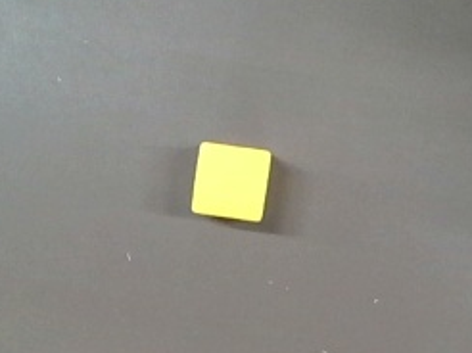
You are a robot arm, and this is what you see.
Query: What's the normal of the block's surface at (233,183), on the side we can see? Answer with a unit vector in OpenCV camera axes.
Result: [-0.05, 0.01, -1.00]
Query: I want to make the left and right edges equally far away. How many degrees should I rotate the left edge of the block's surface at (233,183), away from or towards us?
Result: Turn it 3° towards us.
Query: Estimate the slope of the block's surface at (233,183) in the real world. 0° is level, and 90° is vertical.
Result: 1°.
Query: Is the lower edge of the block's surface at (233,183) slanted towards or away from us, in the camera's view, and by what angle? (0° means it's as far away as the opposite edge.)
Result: 1° away from us.
